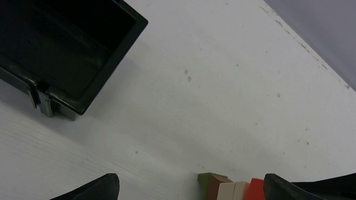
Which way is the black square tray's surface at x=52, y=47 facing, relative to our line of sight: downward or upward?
Up.
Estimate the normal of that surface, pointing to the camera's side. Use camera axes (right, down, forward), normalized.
x=0.39, y=-0.31, z=-0.87
